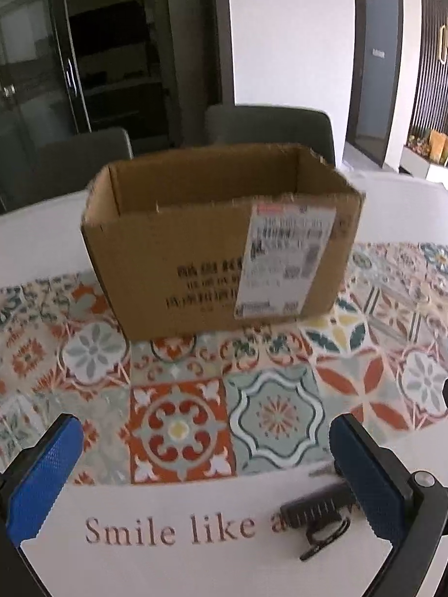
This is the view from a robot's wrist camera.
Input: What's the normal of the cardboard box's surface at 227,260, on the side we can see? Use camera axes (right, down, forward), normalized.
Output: (0.16, 0.71, -0.68)
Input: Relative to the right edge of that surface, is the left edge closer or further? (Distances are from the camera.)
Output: Closer
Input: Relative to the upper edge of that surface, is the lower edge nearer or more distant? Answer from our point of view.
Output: More distant
